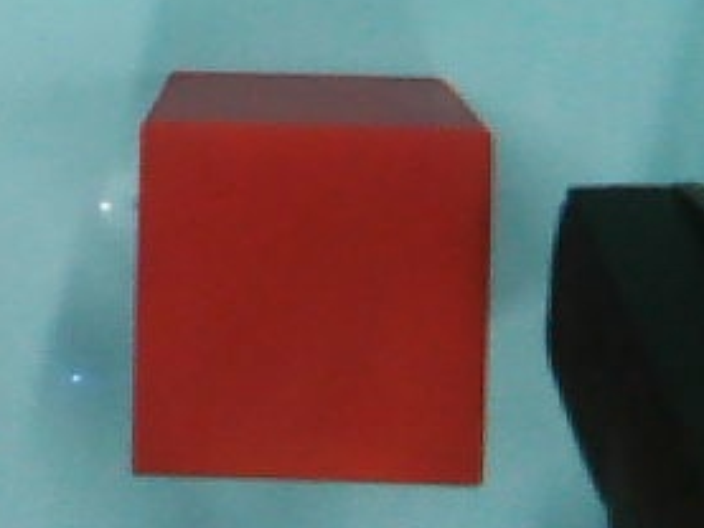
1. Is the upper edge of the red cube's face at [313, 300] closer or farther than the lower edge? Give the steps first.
Normal (right, down, forward): (0.08, 0.21, -0.97)
Result: closer
